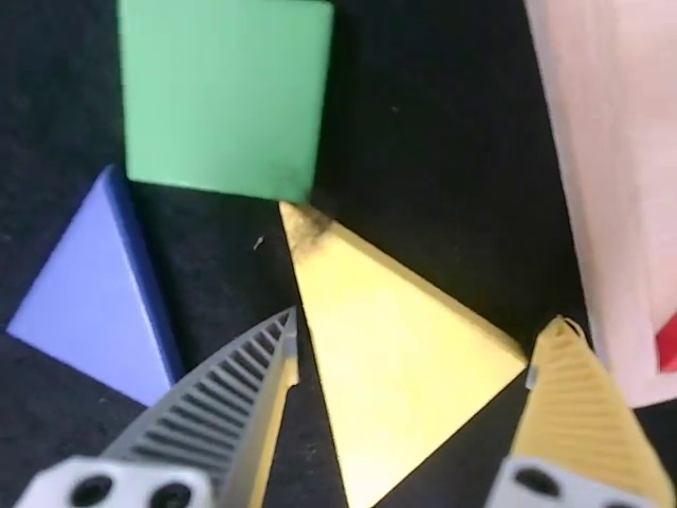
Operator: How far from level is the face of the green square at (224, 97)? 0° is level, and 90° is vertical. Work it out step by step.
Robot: Normal (right, down, forward): x=0.04, y=0.42, z=-0.91
Up: x=0.03, y=0.45, z=-0.89
Result: 2°
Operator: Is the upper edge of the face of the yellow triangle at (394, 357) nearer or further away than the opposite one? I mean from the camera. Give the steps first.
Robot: Normal (right, down, forward): x=-0.04, y=0.40, z=-0.92
Result: nearer
